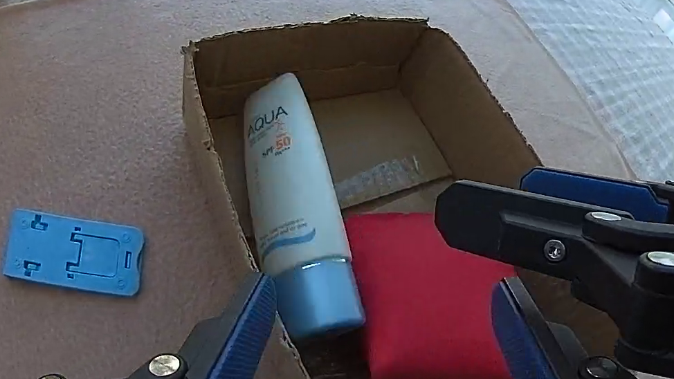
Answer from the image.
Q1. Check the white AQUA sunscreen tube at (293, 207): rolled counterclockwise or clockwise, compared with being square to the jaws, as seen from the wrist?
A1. counterclockwise

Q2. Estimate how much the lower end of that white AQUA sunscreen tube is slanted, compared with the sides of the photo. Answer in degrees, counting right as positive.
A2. 13

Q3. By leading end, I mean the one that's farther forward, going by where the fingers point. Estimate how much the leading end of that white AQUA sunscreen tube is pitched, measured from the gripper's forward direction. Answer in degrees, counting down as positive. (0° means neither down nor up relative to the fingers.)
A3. -45

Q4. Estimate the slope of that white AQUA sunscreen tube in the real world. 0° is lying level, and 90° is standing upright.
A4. 2 degrees

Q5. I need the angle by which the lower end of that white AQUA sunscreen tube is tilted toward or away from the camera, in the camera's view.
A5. toward by 29 degrees

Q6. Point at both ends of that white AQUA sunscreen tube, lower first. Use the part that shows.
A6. (325, 335) and (267, 77)

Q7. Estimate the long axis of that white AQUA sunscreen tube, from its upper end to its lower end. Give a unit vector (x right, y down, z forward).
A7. (0.24, 0.86, -0.45)

